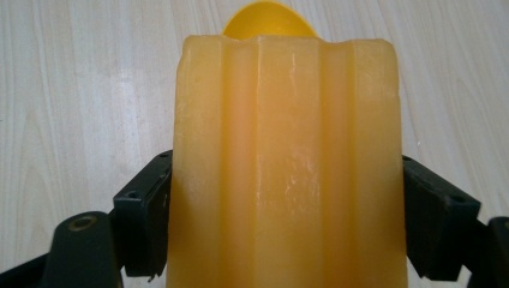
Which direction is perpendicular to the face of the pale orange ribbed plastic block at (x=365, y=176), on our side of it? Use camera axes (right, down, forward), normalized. x=-0.01, y=-0.09, z=-1.00
